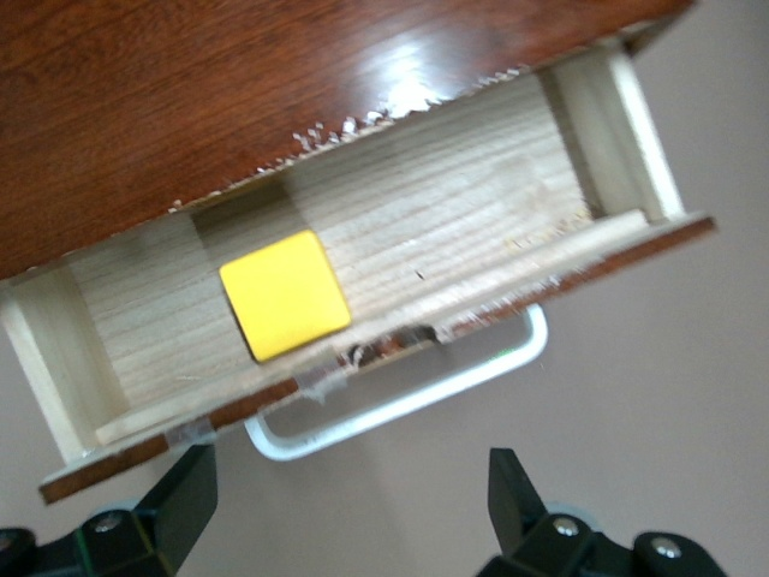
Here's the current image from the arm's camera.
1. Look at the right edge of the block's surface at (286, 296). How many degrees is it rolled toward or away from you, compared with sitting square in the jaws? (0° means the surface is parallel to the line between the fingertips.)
0°.
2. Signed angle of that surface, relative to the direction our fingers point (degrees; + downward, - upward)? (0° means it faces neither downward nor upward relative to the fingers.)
-9
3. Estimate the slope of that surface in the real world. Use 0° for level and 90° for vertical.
4°.
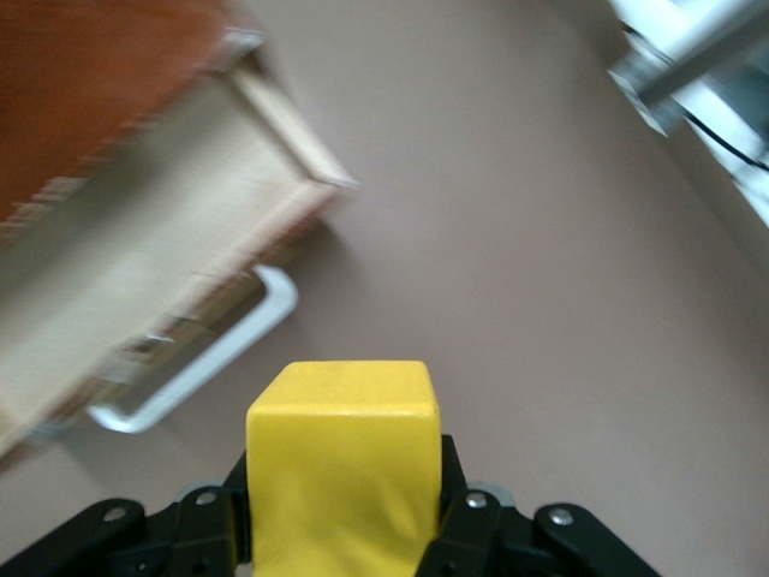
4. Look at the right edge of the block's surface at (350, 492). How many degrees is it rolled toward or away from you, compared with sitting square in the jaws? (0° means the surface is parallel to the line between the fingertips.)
Toward by 3°.
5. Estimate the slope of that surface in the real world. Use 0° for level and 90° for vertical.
7°.
